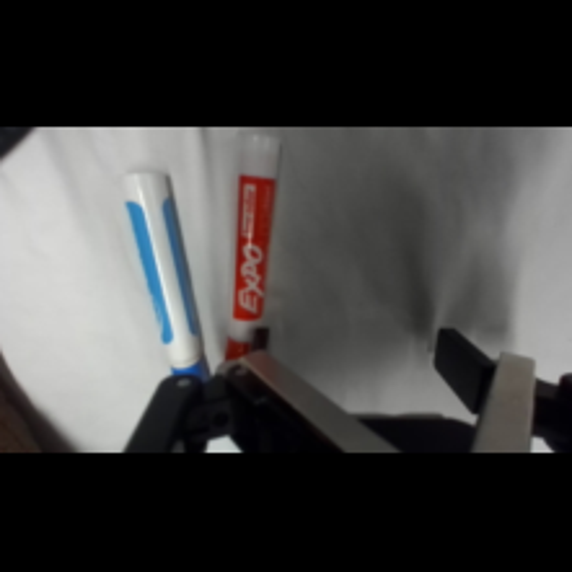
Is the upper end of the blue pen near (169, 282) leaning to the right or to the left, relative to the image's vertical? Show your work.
Ends: upper (142, 173); lower (193, 382)
Result: left
